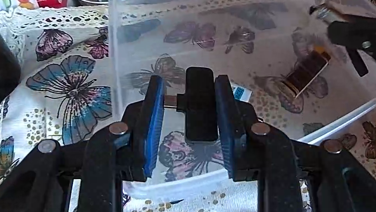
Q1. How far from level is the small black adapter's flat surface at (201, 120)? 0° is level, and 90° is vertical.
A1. 13 degrees

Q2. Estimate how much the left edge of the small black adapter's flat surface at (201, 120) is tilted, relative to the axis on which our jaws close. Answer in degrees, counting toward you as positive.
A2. -5

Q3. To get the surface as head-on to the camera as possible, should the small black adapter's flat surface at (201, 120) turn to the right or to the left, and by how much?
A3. Turn it 2 degrees right

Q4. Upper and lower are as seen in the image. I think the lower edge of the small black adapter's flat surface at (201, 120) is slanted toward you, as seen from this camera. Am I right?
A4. Yes

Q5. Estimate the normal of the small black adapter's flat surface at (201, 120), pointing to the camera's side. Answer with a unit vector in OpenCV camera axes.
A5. [-0.09, -0.32, -0.94]

